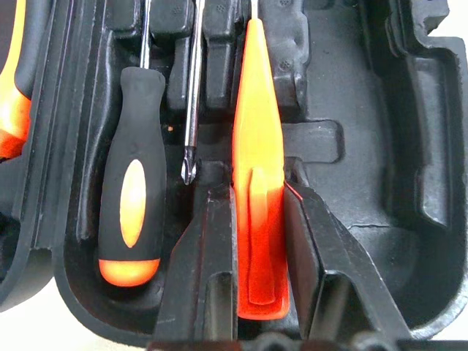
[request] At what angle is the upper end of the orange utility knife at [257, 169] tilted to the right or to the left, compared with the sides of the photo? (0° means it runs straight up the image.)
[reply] 1 degree left
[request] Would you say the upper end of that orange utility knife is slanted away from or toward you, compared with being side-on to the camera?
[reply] away
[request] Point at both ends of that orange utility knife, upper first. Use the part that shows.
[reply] [253, 17] and [261, 319]
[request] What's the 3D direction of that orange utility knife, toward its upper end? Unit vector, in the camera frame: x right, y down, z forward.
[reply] (-0.01, -0.98, 0.21)
